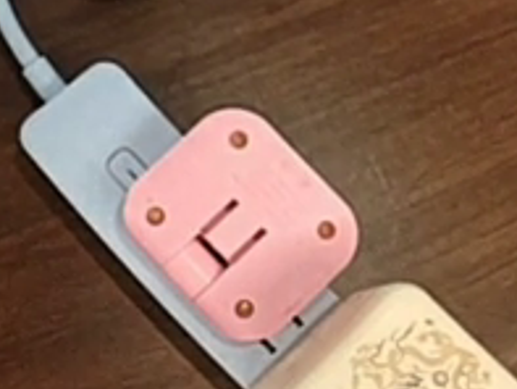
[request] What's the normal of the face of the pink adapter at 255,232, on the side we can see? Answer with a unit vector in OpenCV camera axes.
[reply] [0.08, -0.07, -0.99]
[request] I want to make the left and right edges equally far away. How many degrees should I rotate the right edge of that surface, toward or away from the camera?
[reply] turn it toward the camera by 5 degrees
